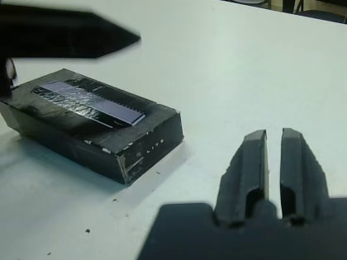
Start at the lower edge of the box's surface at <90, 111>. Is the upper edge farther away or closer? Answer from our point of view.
Farther away.
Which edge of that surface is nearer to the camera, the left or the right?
Right.
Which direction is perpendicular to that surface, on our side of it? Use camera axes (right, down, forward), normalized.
[-0.13, -0.77, -0.63]
